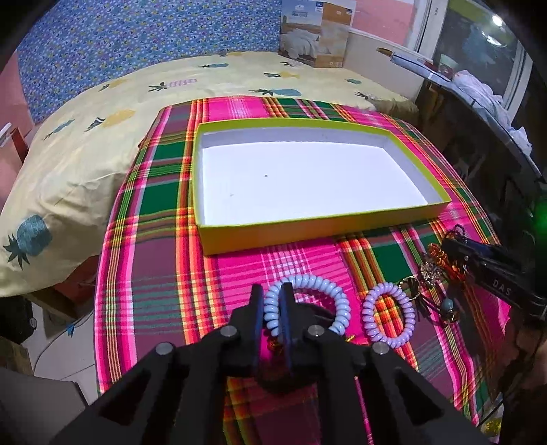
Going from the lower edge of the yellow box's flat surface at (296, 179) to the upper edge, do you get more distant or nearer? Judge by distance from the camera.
More distant.
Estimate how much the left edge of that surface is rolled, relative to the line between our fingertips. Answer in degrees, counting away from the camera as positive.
-6
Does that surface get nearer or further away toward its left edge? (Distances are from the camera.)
Nearer.
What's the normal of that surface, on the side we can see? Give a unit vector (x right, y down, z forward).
(0.12, -0.60, -0.79)
